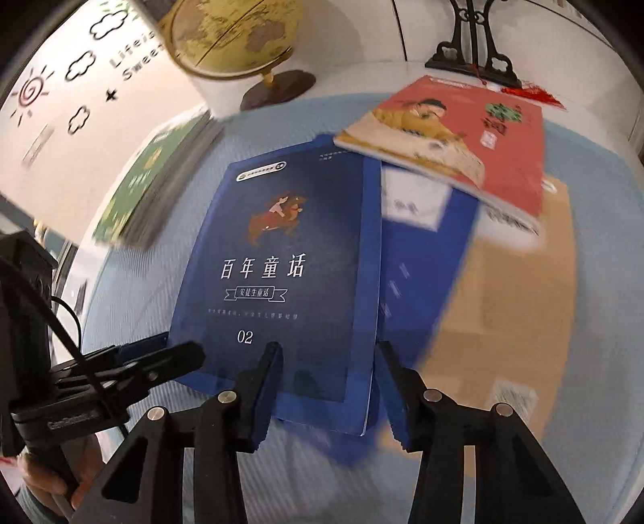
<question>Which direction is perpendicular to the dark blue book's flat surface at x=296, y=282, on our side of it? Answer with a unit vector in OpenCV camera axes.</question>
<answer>(-0.30, -0.45, -0.84)</answer>
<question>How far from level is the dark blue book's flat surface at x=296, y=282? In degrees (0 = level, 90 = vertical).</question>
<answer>3 degrees</answer>
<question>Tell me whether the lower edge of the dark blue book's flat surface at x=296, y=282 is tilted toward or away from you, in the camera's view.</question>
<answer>toward me</answer>
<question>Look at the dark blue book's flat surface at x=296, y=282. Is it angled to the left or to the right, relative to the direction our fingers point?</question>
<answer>to the left</answer>
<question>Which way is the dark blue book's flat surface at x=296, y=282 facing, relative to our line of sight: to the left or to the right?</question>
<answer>to the left</answer>
